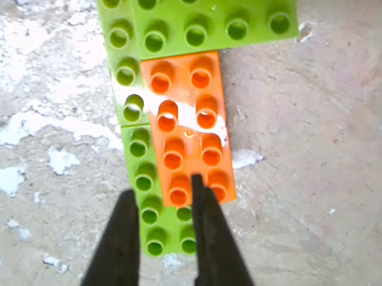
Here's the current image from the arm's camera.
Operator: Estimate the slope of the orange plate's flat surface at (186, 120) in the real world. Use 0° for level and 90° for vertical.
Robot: 0°
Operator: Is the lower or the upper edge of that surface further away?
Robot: lower
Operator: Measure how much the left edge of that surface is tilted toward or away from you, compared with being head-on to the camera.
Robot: away by 2°
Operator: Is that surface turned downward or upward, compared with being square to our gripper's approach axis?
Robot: up
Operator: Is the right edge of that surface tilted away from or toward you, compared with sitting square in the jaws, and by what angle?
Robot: toward by 4°
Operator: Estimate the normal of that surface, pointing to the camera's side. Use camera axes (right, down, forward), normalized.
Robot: [-0.02, 0.53, -0.85]
